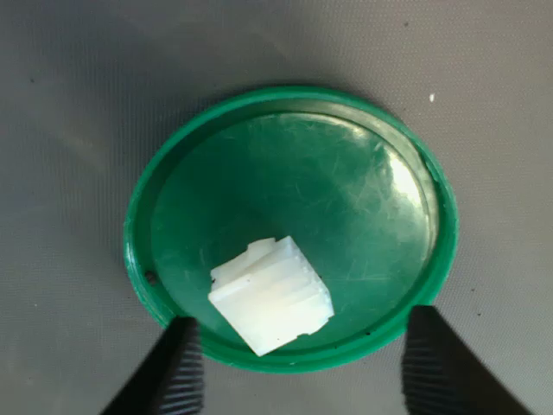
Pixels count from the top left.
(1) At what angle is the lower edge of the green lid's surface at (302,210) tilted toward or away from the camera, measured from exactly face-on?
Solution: 29 degrees away from the camera
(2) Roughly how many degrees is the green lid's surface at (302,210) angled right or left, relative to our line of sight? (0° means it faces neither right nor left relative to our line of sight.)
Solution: 6 degrees right
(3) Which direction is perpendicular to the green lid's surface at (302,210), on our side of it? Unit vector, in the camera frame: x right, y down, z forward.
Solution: x=0.05, y=0.48, z=-0.88
